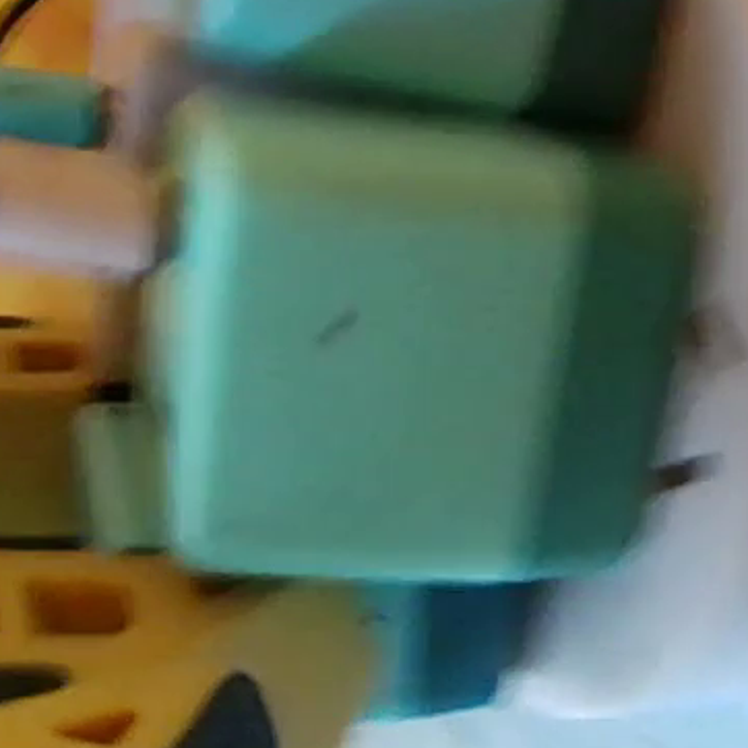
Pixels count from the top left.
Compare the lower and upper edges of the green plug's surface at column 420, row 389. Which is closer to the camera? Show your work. Normal (right, down, forward): (0.20, 0.37, -0.91)
Result: upper
